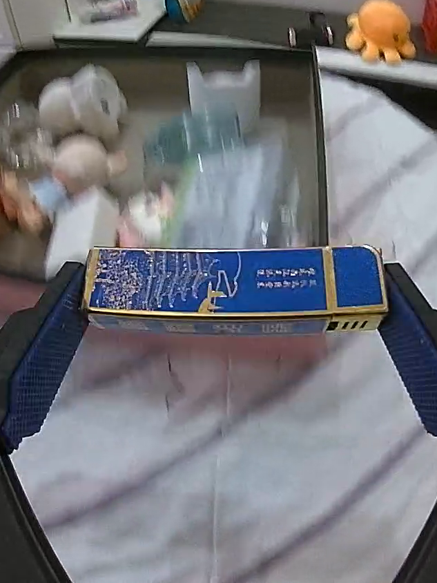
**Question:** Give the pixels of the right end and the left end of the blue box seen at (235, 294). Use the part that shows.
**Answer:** (388, 290) and (83, 285)

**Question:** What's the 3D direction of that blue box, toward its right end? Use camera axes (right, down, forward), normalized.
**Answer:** (0.99, 0.02, -0.12)

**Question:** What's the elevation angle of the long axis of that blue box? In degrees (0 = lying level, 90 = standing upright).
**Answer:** 2°

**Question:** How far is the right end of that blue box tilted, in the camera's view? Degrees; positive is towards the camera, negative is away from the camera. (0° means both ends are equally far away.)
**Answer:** 5

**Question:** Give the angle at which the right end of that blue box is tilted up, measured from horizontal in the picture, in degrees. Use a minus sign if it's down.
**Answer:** -1

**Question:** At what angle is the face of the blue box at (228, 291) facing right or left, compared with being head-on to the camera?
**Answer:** left by 6°

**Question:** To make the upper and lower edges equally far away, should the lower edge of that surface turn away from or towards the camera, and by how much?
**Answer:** turn it away from the camera by 25°

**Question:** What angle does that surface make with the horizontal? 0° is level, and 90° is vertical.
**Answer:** 6°

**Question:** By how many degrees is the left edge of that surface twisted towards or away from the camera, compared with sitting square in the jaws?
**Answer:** away from the camera by 5°

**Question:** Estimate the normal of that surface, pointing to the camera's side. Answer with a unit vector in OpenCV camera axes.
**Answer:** (-0.11, -0.43, -0.90)

